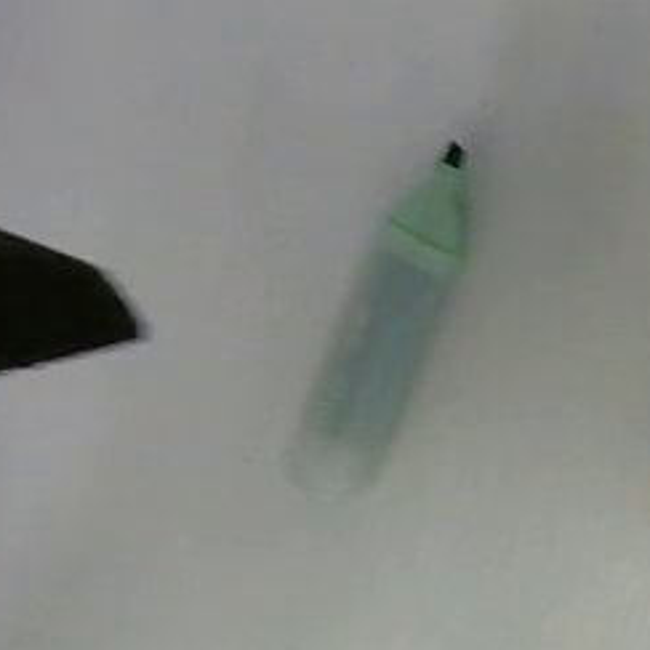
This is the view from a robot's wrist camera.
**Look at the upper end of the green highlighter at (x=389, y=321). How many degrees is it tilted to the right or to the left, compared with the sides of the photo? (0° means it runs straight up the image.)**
To the right by 21 deg.

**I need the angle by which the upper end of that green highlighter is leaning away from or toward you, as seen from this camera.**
Toward me by 19 deg.

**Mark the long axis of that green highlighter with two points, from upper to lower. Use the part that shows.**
(x=458, y=144) and (x=322, y=495)

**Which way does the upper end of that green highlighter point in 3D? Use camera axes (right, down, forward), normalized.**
x=0.33, y=-0.88, z=-0.33

